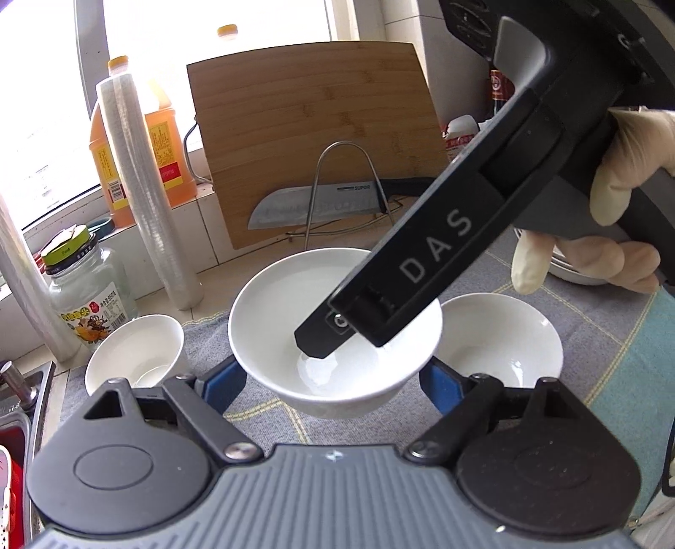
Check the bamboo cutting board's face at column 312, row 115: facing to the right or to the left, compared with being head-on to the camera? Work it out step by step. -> Normal (right, down, forward): [0.39, 0.14, -0.91]
Result: right
